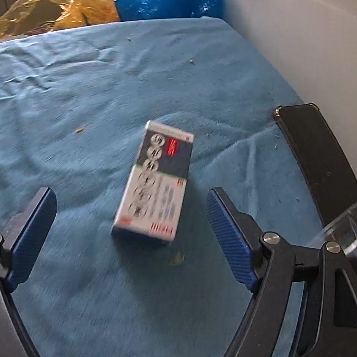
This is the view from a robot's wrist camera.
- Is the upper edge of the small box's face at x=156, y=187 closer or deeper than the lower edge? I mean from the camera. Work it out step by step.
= Normal (right, down, forward): (0.29, -0.39, -0.87)
Result: Deeper.
